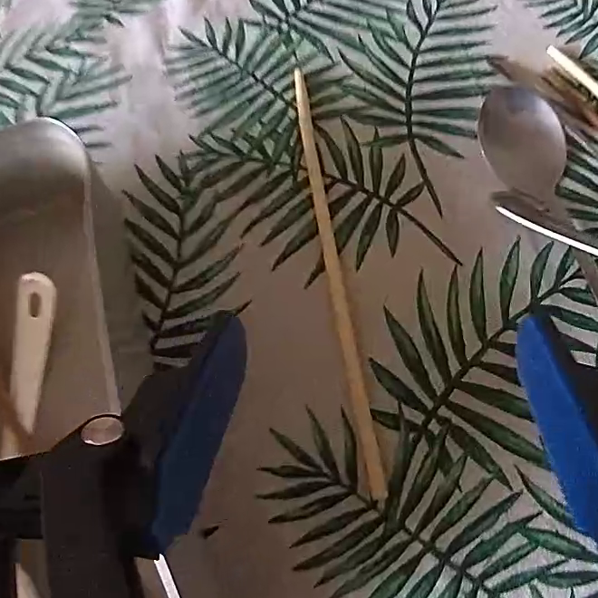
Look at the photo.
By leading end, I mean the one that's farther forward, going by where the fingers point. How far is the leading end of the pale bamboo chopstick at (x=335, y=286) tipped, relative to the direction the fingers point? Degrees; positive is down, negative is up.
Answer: -42
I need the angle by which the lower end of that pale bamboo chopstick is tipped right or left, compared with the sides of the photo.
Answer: 11 degrees right
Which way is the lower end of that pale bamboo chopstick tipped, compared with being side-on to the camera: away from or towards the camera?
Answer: towards
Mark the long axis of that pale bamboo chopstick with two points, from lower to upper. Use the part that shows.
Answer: (x=382, y=502) and (x=296, y=68)
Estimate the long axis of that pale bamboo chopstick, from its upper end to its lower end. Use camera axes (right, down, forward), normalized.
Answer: [0.15, 0.92, -0.36]
